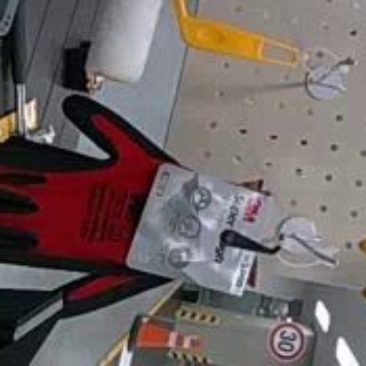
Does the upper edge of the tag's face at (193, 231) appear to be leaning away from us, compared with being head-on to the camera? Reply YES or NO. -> NO
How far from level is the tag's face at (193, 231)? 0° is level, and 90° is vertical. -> 11 deg
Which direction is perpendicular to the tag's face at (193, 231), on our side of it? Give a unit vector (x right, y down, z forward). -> x=0.00, y=0.10, z=-0.99
